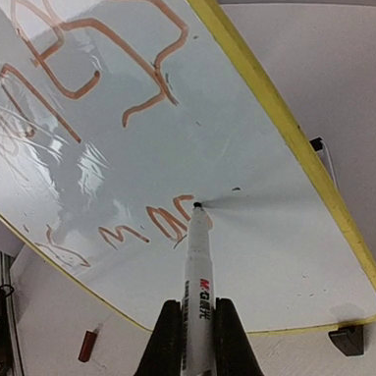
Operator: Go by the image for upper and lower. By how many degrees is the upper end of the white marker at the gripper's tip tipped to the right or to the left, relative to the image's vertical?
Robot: to the right by 1°
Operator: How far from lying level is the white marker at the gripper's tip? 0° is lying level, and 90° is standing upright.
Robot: 20°
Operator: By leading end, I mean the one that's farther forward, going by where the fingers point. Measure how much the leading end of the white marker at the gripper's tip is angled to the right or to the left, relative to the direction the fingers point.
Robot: 0°
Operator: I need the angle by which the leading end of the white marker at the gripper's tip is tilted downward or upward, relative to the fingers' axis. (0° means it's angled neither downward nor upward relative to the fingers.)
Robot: downward by 4°
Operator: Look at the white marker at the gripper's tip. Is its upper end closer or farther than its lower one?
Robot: farther
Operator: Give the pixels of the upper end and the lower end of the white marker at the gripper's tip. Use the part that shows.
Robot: (199,203) and (197,375)
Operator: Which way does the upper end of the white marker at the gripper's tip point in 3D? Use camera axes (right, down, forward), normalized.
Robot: (0.03, -0.51, 0.86)
